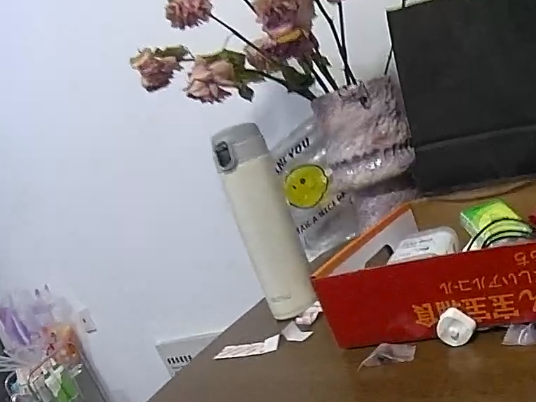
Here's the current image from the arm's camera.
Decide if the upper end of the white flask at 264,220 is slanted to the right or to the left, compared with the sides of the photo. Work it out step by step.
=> Ends: upper 235,125; lower 298,315
Result: to the left
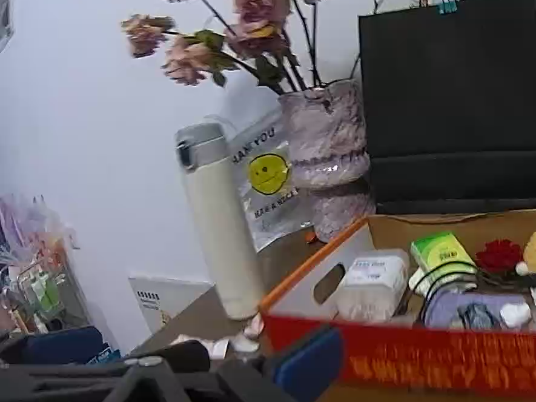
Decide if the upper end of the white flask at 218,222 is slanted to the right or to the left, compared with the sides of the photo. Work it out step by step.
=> Ends: upper 196,124; lower 250,317
Result: to the left
